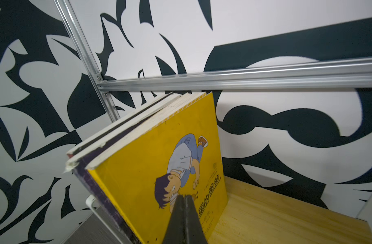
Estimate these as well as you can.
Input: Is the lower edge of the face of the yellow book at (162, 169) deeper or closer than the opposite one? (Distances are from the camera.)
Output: Deeper
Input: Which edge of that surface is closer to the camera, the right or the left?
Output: Left
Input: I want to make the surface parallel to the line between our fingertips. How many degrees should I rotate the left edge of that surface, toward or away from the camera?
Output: Turn it 45° away from the camera
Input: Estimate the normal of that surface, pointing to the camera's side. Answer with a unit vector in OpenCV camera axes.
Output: (0.71, 0.12, -0.70)
